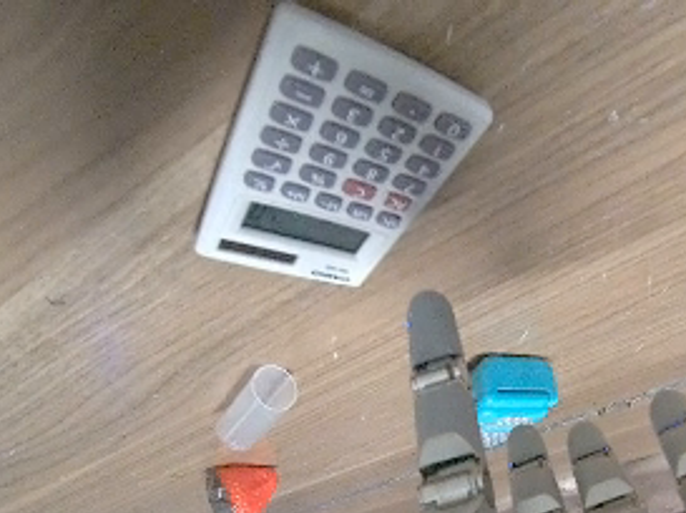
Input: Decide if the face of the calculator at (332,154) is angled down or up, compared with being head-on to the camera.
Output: Down.
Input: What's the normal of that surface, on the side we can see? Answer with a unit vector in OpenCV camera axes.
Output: (0.05, 0.84, -0.53)
